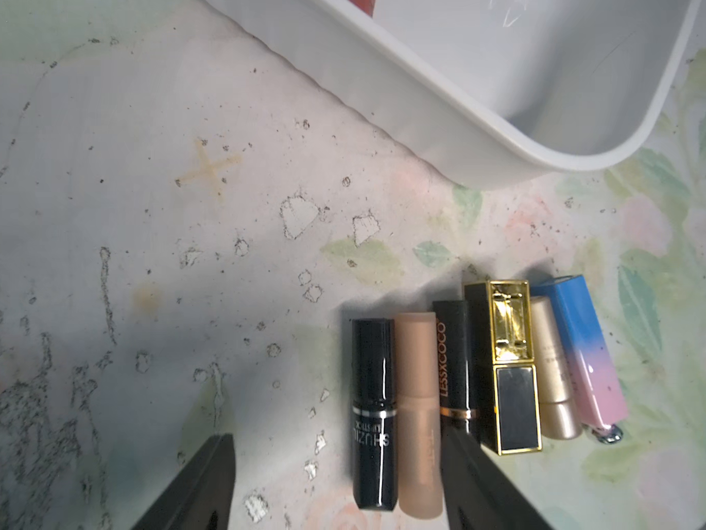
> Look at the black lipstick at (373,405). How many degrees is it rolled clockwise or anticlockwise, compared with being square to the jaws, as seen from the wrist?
Clockwise by 2 degrees
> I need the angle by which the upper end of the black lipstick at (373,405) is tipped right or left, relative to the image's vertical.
Right by 1 degree
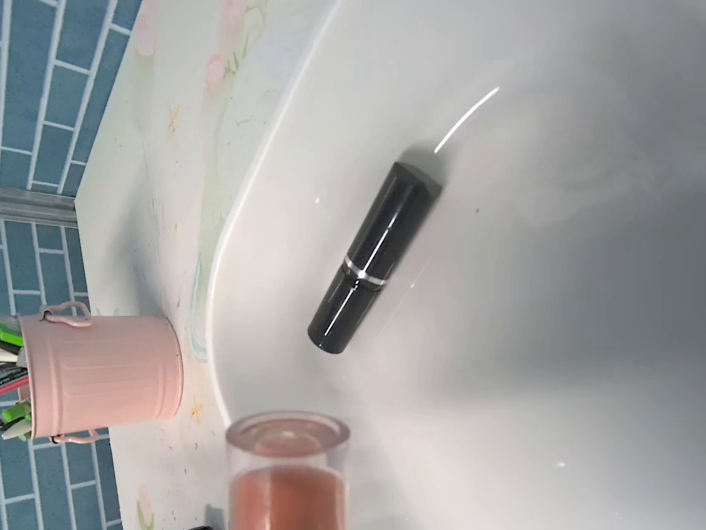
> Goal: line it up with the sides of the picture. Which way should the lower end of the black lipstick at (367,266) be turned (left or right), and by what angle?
Turn it right by 31 degrees
